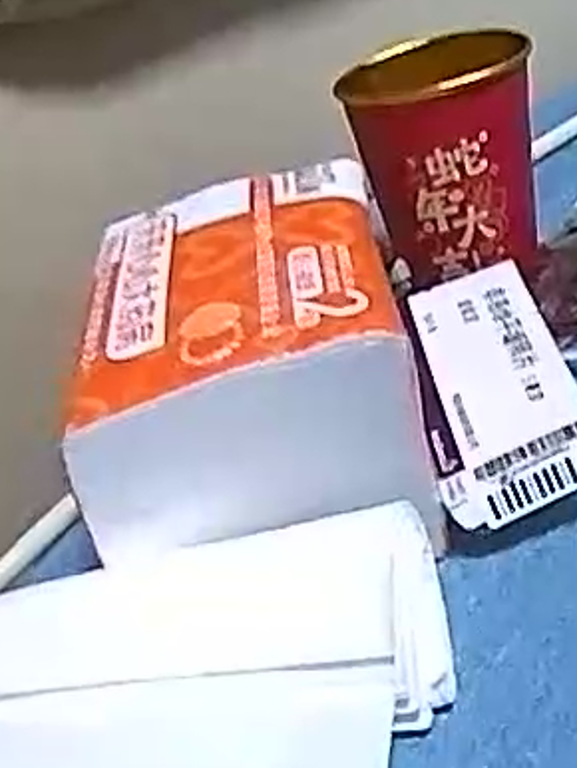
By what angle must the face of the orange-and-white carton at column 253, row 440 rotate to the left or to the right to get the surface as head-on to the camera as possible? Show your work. Normal (right, down, forward): [0.02, 0.41, -0.91]
Result: 0°.
